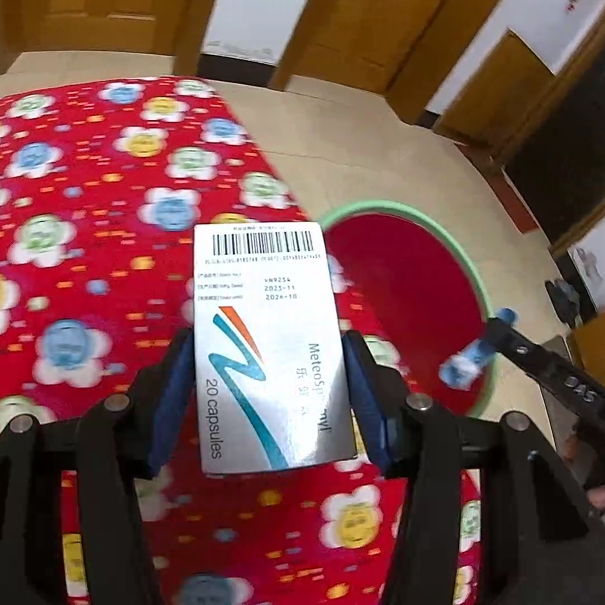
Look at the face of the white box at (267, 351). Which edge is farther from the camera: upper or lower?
the upper edge
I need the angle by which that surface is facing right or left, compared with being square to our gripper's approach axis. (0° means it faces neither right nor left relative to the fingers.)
8° right
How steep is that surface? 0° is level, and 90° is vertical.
16°
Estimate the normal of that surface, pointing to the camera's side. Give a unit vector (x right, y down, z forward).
[0.19, -0.31, -0.93]
